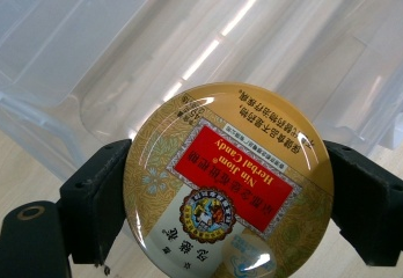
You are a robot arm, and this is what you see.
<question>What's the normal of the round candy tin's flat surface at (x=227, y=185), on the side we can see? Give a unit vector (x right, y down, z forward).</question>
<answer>[0.00, -0.05, -1.00]</answer>
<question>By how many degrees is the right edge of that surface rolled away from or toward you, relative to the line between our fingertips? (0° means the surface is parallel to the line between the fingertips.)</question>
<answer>0 deg</answer>
